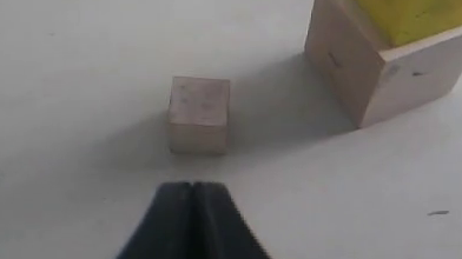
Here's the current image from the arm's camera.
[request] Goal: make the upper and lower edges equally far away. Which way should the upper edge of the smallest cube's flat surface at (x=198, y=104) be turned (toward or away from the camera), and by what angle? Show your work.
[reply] Normal (right, down, forward): x=0.03, y=-0.51, z=-0.86
Result: turn it toward the camera by 33 degrees
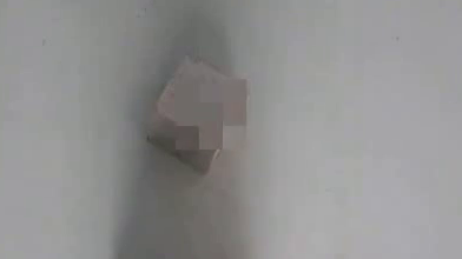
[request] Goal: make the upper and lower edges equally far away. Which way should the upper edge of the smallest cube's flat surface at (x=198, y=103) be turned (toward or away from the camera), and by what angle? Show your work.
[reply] Normal (right, down, forward): x=0.18, y=-0.35, z=-0.92
Result: turn it toward the camera by 23 degrees
